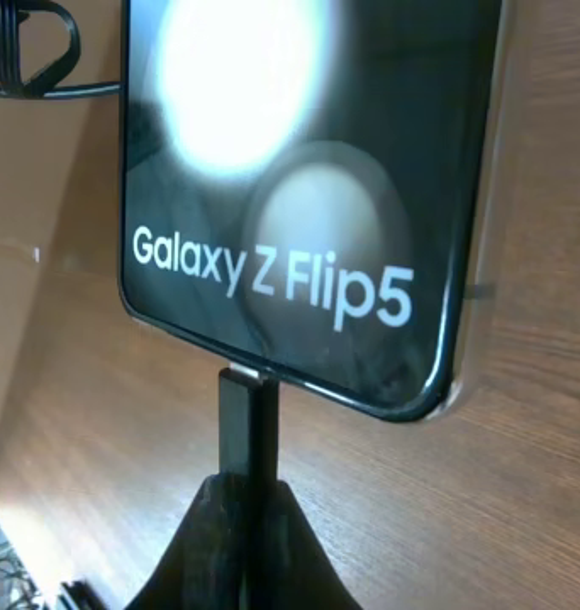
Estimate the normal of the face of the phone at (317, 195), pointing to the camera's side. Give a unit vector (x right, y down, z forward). [-0.63, 0.07, -0.77]
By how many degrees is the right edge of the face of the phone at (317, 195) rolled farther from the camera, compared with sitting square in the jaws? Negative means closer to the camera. -42
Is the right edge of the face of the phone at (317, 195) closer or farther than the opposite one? closer
